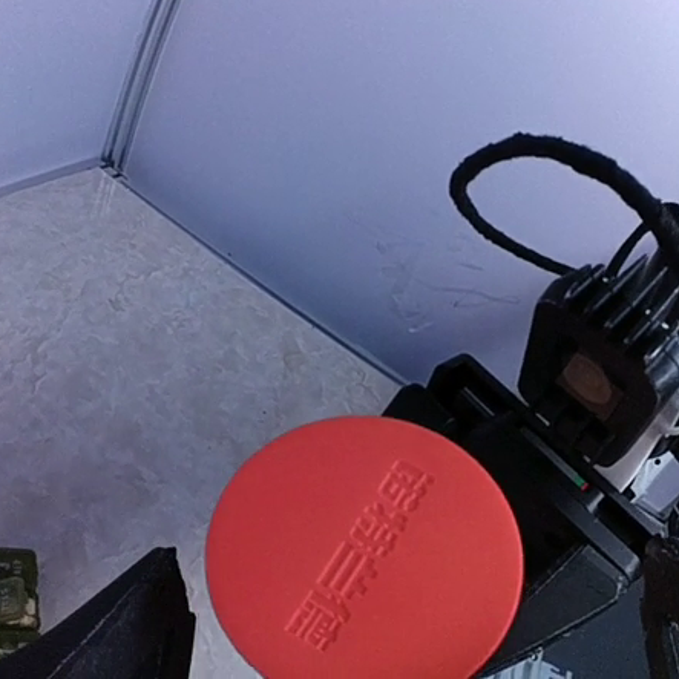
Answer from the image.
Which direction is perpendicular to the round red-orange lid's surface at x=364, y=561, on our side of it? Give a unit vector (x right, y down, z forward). x=0.00, y=-0.55, z=-0.83
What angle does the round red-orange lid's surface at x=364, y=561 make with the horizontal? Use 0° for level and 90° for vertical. 29°
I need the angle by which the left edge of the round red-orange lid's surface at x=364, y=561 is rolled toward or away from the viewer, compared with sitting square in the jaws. toward the viewer by 7°
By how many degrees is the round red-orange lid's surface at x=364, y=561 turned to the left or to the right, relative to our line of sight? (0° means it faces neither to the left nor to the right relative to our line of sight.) to the right by 2°
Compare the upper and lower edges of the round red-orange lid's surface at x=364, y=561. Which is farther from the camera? the upper edge
